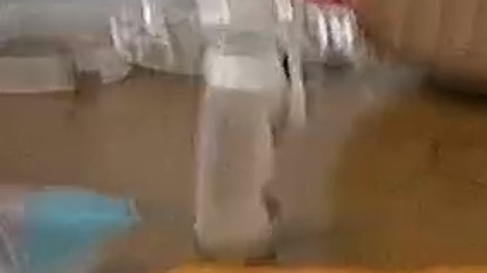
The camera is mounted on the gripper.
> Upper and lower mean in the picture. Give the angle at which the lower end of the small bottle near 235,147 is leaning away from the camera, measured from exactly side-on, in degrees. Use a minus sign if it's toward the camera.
16
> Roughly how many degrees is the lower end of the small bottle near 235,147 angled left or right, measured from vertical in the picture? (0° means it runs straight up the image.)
5° left
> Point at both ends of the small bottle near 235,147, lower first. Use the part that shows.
228,261 and 246,34
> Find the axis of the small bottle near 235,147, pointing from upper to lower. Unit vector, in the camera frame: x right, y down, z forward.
(-0.03, 0.96, 0.26)
